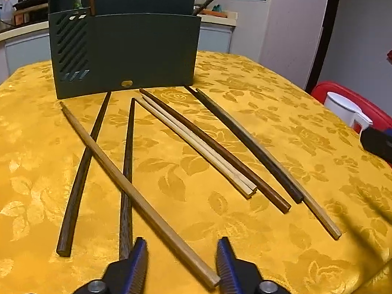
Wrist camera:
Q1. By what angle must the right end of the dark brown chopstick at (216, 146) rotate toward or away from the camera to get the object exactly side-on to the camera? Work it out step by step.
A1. Ends: right (289, 210); left (140, 89)
Axis, left to right (right, down, forward): x=0.59, y=0.51, z=-0.62
Result: Turn it 42° away from the camera.

